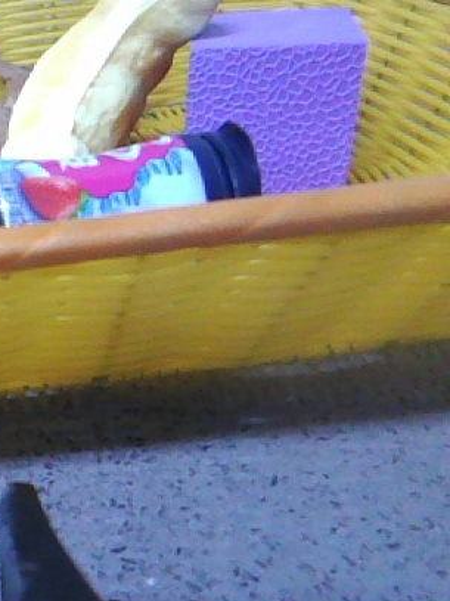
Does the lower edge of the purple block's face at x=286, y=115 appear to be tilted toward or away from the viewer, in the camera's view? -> away from the viewer
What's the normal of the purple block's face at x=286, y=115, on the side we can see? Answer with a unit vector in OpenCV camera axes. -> [-0.04, 0.49, -0.87]
